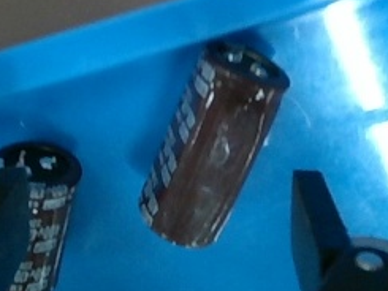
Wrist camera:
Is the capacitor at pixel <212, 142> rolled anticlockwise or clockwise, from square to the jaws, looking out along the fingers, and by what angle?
21° clockwise
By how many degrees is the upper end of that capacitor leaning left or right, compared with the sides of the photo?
22° right
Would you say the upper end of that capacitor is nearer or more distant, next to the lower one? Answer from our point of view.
nearer
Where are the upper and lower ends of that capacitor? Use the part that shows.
<250, 49> and <172, 241>
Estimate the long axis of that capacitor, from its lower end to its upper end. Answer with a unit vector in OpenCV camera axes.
(0.34, -0.83, -0.45)
